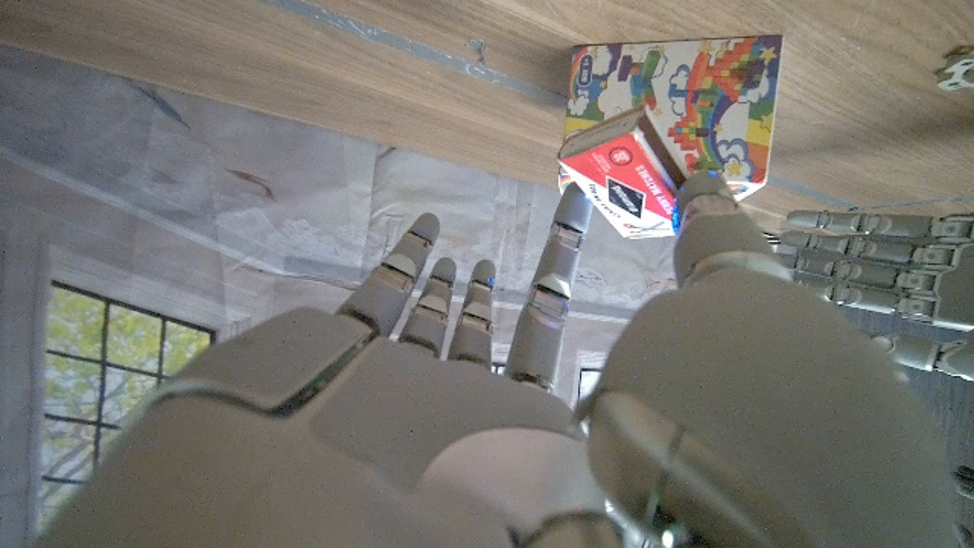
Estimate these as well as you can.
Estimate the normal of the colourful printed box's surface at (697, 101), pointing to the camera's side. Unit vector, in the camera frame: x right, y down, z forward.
[-0.28, -0.05, -0.96]
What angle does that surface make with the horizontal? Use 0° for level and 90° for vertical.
89°.
